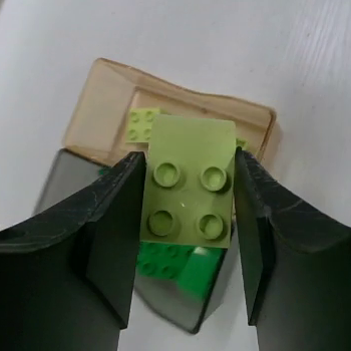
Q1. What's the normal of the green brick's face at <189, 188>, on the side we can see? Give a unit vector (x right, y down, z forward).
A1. x=-0.03, y=-0.12, z=-0.99

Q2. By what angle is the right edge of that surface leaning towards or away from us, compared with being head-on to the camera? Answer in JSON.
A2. {"direction": "none", "degrees": 0}

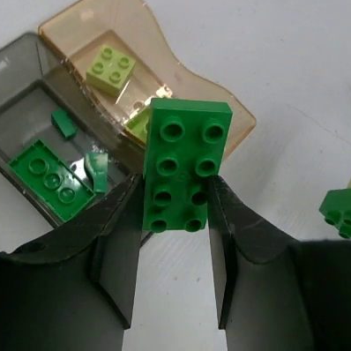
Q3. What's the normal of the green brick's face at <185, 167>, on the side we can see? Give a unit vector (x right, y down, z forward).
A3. x=0.07, y=0.59, z=-0.81

